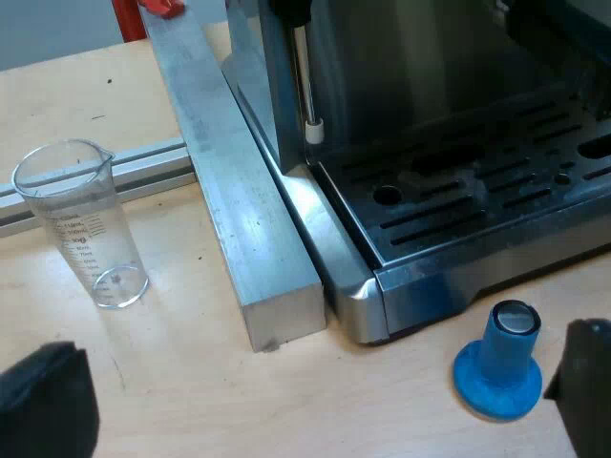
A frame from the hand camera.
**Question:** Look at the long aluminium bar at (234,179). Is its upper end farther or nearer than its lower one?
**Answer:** farther

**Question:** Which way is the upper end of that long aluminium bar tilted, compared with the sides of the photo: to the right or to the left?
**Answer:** to the left

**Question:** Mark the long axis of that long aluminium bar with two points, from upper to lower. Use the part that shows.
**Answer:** (161,0) and (299,339)

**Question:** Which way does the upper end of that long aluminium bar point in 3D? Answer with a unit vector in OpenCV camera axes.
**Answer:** x=-0.32, y=-0.66, z=0.68

